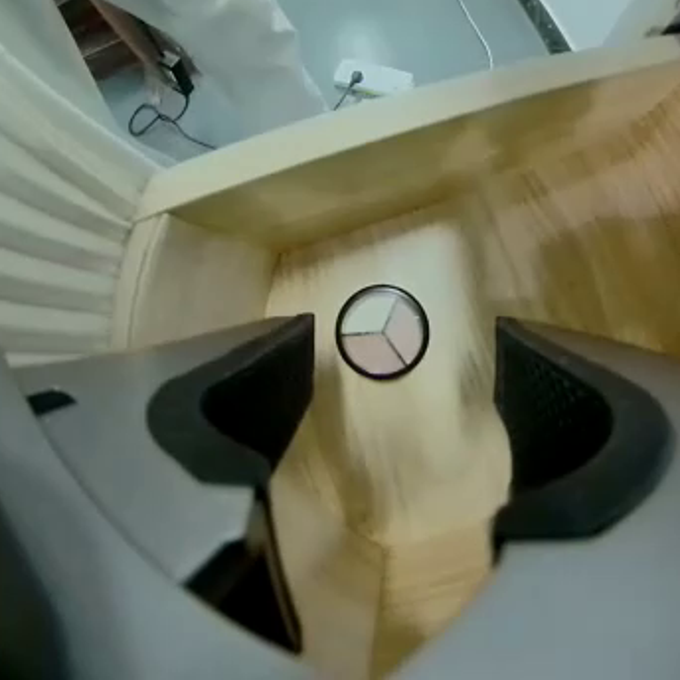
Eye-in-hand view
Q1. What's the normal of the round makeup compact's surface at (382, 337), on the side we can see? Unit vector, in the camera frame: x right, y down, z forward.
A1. (-0.23, 0.15, -0.96)

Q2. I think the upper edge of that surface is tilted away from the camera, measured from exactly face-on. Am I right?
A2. No

